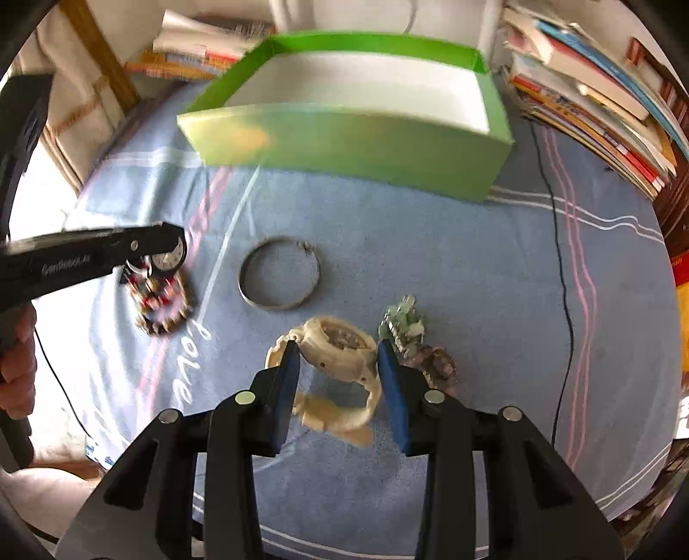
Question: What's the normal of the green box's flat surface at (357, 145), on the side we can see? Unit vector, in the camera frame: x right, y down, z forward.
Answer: [-0.25, 0.92, -0.30]

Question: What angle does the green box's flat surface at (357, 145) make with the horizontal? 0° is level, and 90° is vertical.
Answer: 89°

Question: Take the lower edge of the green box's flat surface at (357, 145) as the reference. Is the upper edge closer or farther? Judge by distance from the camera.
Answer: Closer

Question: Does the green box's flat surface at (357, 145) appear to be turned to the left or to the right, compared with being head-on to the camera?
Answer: Left

